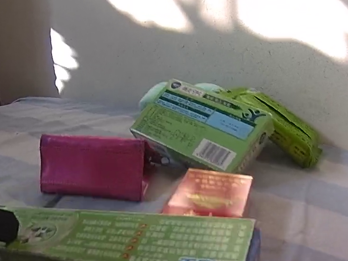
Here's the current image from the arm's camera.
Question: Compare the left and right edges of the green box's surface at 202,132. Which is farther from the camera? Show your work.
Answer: Normal (right, down, forward): [-0.28, -0.58, -0.76]
Result: the left edge

